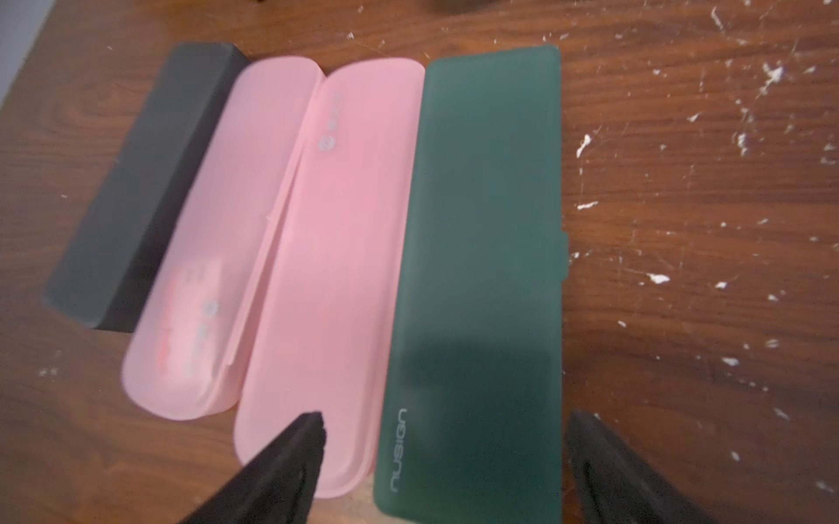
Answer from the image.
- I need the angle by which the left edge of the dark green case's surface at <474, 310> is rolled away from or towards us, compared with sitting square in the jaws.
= away by 15°
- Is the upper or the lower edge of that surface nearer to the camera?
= lower
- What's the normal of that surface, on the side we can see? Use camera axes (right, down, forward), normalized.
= x=-0.30, y=-0.30, z=-0.91
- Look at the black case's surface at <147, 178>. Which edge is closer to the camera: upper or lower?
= lower
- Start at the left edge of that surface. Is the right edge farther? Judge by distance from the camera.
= no
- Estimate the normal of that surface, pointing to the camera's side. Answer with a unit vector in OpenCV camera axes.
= x=-0.19, y=-0.29, z=-0.94
